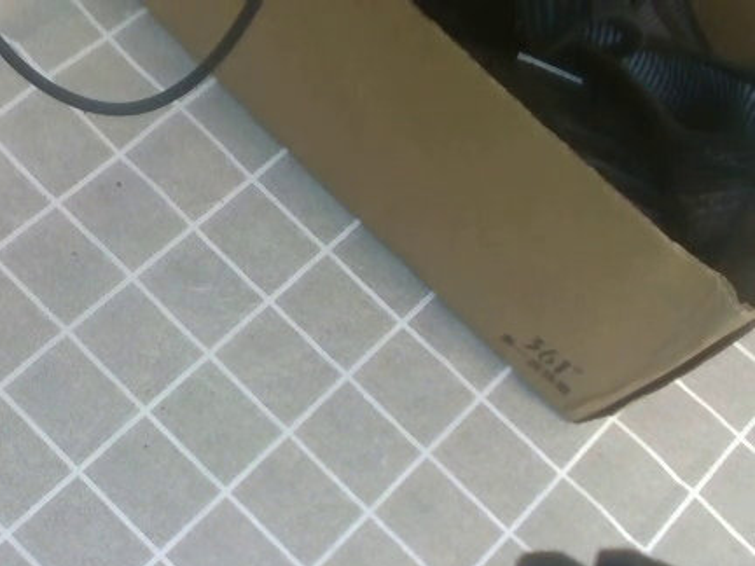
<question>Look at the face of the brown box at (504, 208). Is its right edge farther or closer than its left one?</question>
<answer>Closer.</answer>
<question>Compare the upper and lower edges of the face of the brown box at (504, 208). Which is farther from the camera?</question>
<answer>The lower edge.</answer>
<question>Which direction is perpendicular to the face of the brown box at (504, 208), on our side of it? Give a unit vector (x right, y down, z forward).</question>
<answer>[-0.64, 0.59, -0.49]</answer>
